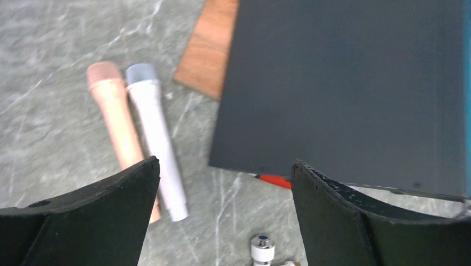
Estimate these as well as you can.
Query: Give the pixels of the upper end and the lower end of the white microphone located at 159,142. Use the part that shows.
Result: 137,63 and 181,219
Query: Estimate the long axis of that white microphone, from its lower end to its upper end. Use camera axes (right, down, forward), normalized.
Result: (-0.26, -0.97, -0.04)
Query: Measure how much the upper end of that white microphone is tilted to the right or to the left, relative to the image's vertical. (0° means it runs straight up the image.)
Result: Left by 16°.
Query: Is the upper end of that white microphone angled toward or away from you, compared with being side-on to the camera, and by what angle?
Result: 0°.
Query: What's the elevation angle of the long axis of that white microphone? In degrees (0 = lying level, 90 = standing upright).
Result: 5°.
